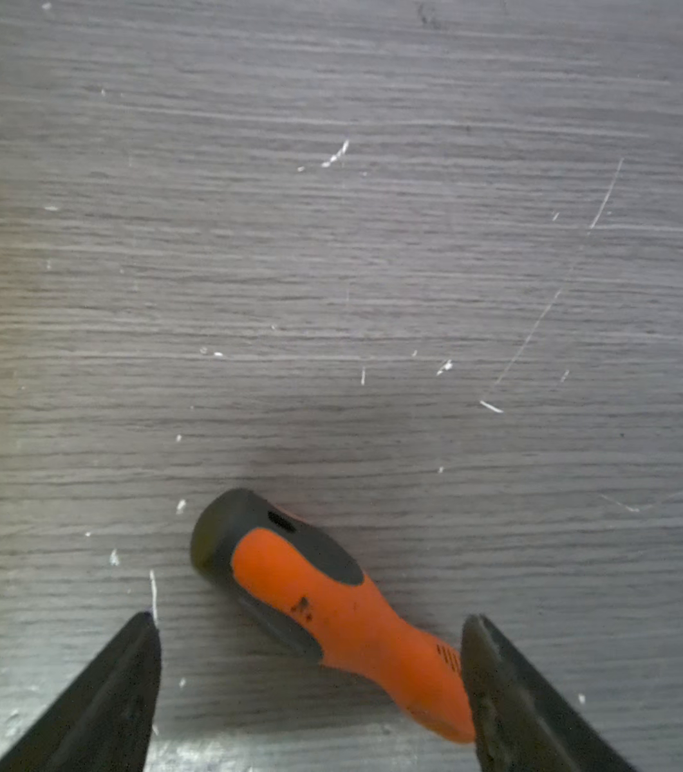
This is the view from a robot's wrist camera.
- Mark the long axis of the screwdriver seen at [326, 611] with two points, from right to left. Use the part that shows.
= [481, 718] and [196, 521]
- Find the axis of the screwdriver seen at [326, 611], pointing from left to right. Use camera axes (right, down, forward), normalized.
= (0.80, 0.58, 0.17)
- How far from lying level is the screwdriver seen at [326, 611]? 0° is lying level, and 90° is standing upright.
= 9 deg.
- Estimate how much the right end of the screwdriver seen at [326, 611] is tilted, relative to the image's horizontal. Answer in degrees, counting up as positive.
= -35
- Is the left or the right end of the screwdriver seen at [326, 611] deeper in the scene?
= Right.
